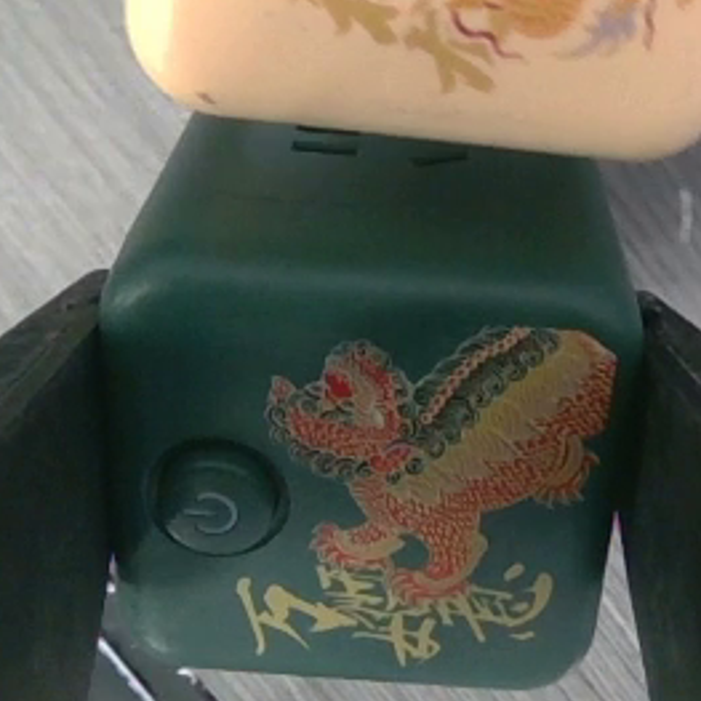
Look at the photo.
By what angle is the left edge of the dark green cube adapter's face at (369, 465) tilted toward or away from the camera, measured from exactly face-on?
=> 4 deg away from the camera
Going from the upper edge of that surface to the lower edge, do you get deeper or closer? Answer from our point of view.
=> Deeper
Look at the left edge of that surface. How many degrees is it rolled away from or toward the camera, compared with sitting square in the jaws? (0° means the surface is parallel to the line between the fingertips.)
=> 2 deg away from the camera
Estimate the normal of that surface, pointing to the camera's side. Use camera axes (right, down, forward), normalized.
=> [-0.07, 0.53, -0.85]
